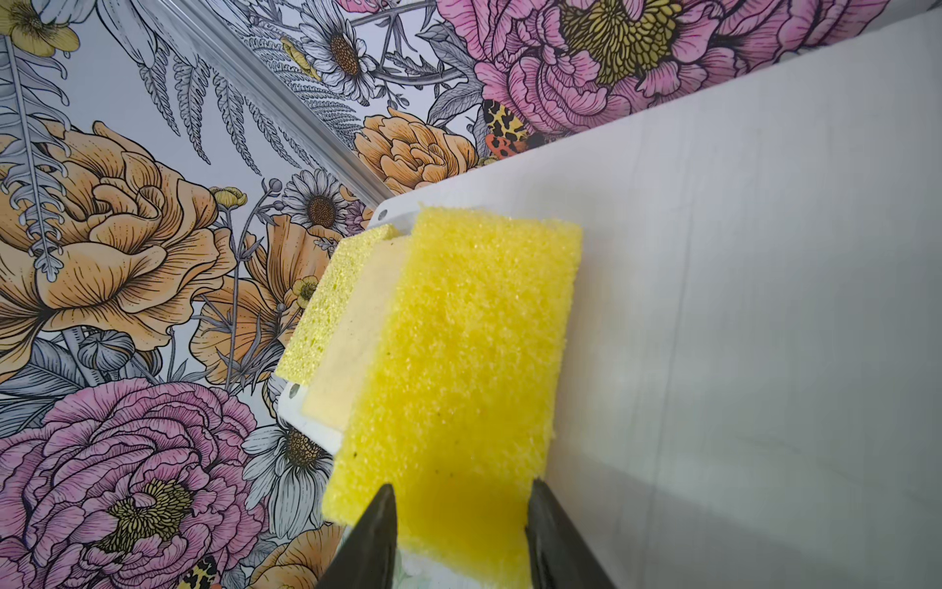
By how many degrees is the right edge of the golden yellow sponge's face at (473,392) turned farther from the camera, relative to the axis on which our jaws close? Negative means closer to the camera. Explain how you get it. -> Normal (right, down, forward): [-0.10, -0.39, -0.92]
Line between the fingertips: [1.00, 0.00, 0.04]
Result: -8
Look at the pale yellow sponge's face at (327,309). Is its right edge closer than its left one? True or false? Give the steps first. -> Normal (right, down, forward): [-0.58, -0.50, -0.64]
Result: True
